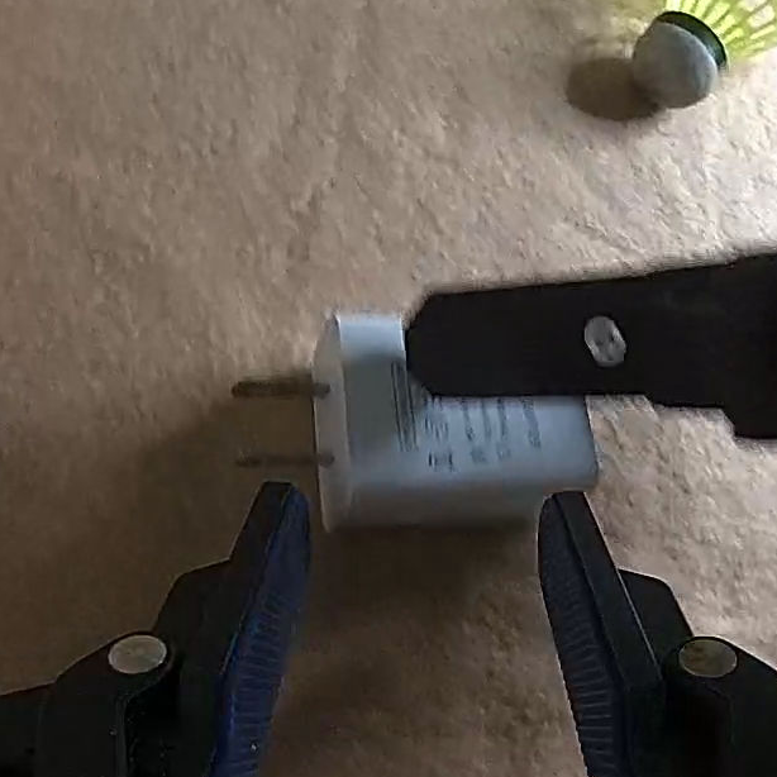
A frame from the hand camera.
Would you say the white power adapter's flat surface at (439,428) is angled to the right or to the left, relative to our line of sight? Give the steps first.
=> Normal (right, down, forward): [0.18, -0.31, -0.93]
Result: Right.
